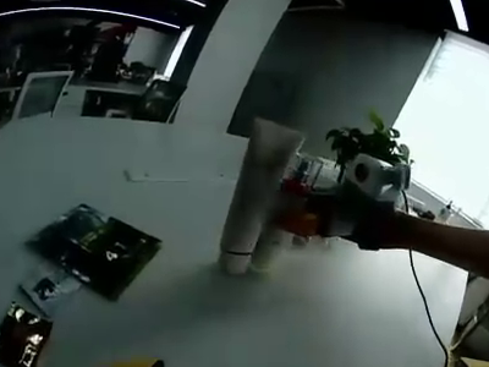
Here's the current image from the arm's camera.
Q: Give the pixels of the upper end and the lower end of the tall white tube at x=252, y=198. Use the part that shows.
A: x=279, y=125 and x=229, y=273
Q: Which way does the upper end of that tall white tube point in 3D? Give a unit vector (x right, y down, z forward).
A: (0.29, -0.91, -0.29)
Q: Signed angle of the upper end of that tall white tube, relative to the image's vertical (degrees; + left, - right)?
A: -19
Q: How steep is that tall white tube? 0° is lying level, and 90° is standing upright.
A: 88°.
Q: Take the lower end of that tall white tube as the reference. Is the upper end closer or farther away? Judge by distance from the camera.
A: Closer.
